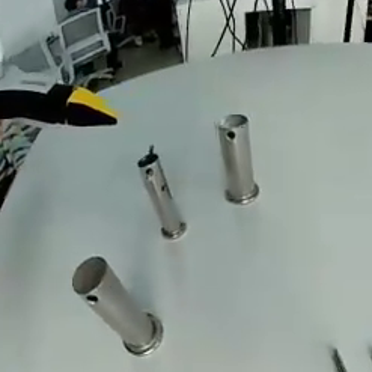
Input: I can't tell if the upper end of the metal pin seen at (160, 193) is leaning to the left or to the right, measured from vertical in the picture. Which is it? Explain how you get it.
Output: Ends: upper (143, 150); lower (178, 237)
Result: to the left
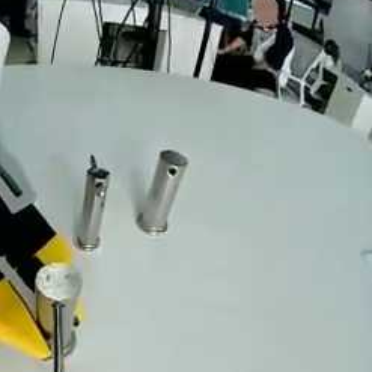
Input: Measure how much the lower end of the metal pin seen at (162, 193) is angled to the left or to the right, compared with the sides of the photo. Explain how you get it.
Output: Ends: lower (148, 233); upper (175, 152)
Result: 18° to the left
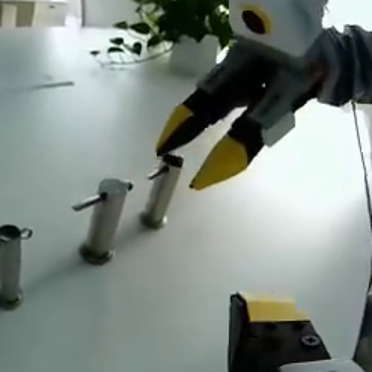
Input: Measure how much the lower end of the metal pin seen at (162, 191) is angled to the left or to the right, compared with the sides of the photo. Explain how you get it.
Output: Ends: lower (149, 227); upper (173, 154)
Result: 18° to the left
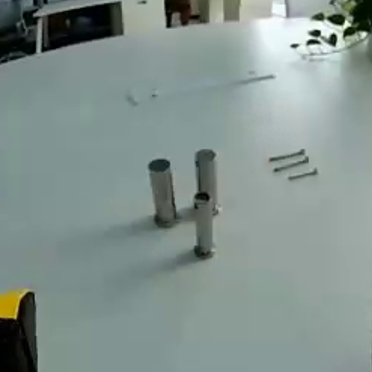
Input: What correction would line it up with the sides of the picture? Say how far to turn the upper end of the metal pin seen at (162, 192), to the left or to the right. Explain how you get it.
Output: Ends: upper (158, 158); lower (167, 226)
Result: turn it 7° to the right
